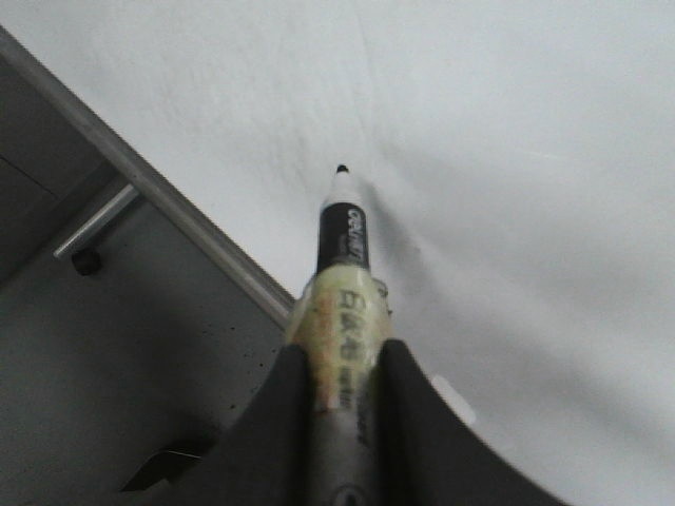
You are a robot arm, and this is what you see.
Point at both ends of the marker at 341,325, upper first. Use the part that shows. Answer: 343,166 and 339,505
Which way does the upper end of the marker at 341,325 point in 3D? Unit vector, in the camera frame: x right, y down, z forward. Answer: x=0.01, y=-0.63, z=0.77
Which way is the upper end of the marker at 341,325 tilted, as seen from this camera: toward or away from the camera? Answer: away from the camera
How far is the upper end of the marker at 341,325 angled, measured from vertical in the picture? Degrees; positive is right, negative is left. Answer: 1
